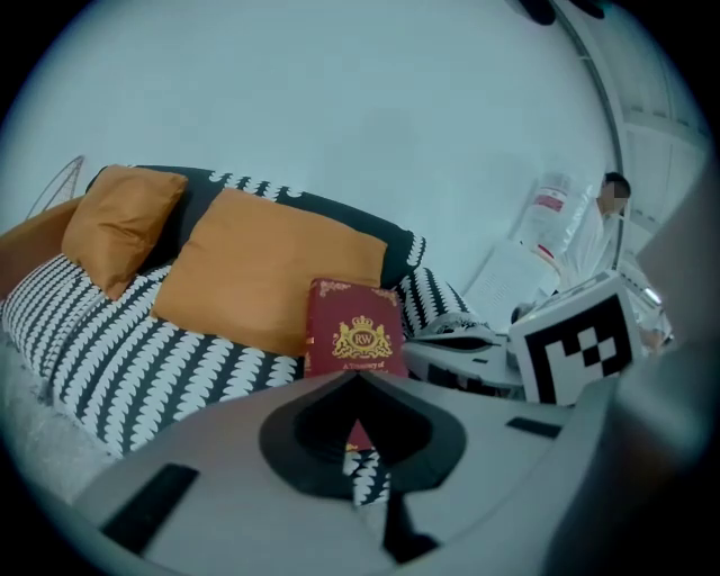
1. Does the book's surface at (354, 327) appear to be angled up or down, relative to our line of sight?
up
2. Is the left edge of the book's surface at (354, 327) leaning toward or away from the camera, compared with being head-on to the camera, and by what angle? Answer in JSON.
{"direction": "toward", "degrees": 21}
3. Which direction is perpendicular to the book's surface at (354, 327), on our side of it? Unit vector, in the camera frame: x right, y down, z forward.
x=0.38, y=-0.35, z=-0.86
